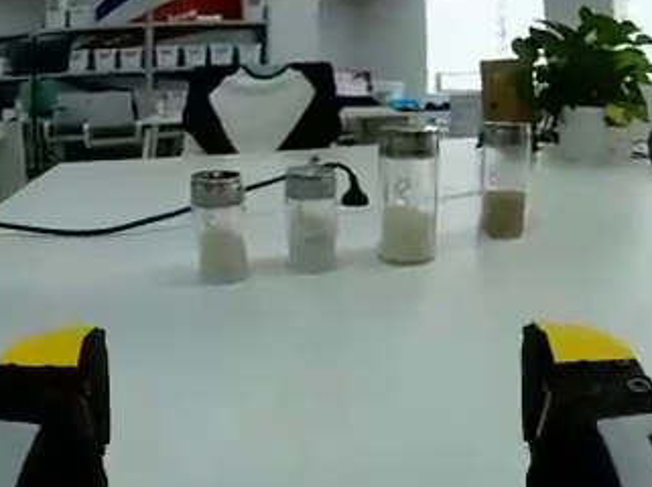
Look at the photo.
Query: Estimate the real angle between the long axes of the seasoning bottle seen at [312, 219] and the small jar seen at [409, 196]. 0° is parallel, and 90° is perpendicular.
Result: 2 degrees
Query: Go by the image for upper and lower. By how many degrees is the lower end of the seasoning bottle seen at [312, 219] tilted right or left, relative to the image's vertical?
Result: 0 degrees
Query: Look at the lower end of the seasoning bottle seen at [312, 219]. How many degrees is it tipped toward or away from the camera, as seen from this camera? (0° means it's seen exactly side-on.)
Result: Away from the camera by 16 degrees
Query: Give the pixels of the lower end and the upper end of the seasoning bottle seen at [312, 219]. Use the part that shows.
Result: [312, 272] and [311, 165]
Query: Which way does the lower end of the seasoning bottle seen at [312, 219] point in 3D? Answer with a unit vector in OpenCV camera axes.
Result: (0.00, 0.95, 0.32)
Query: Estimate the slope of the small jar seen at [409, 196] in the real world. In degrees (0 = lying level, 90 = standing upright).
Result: 89 degrees
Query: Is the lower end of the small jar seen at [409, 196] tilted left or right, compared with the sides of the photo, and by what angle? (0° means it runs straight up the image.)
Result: Left by 1 degree
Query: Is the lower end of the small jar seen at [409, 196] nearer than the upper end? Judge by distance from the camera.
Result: No
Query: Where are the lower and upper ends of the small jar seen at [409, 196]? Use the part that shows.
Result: [407, 263] and [409, 128]
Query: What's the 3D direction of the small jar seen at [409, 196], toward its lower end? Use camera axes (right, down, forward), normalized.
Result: (0.02, 0.94, 0.35)
